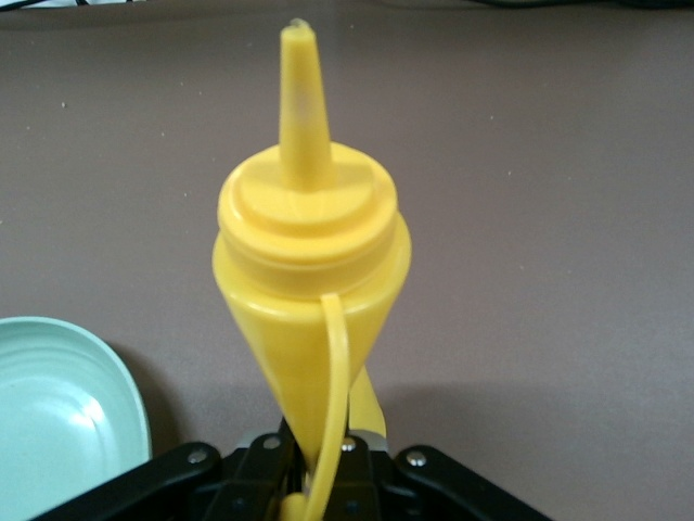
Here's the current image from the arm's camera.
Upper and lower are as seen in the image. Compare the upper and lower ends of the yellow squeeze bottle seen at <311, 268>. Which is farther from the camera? lower
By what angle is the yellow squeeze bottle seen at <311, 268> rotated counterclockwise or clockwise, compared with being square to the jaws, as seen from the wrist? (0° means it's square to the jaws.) CCW by 2 degrees
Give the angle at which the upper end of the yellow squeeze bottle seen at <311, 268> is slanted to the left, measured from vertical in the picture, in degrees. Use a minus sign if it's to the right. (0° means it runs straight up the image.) 4
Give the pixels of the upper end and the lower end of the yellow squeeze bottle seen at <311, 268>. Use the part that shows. <296, 21> and <328, 517>
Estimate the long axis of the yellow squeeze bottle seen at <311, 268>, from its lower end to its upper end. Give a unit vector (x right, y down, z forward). [-0.04, -0.97, -0.22]
